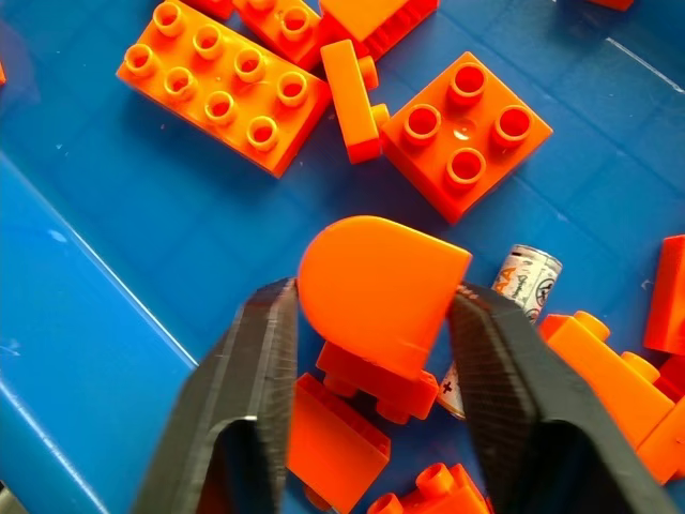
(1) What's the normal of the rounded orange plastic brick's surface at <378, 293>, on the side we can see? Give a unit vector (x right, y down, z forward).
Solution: x=-0.11, y=-0.01, z=-0.99
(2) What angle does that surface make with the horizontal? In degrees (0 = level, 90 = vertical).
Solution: 5 deg
